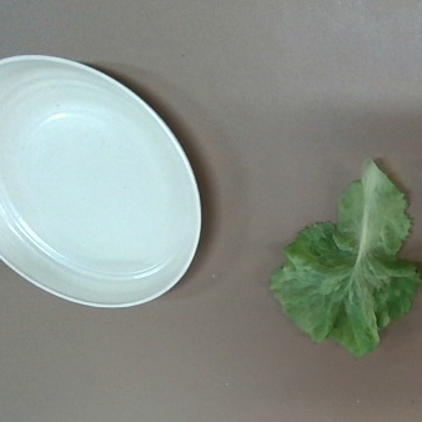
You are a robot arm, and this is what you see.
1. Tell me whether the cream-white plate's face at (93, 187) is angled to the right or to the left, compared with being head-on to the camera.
to the left
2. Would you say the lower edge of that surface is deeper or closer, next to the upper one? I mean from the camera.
deeper
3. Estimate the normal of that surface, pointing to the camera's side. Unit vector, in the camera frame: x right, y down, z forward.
(-0.40, 0.28, -0.87)
